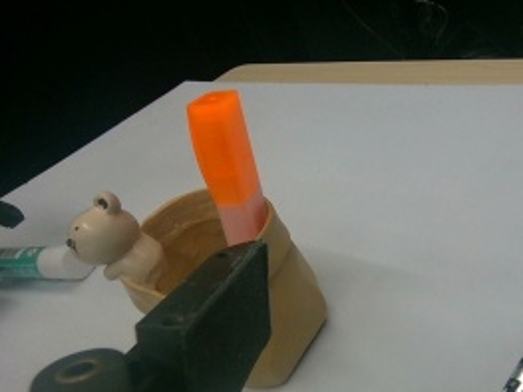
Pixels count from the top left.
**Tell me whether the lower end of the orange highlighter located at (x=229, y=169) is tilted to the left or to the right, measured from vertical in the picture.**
to the right

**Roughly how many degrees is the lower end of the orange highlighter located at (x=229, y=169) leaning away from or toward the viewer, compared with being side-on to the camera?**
16 degrees away from the viewer

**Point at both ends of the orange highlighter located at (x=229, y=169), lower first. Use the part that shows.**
(x=252, y=239) and (x=205, y=93)

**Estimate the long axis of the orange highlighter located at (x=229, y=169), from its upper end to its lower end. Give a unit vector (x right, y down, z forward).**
[0.25, 0.91, 0.34]

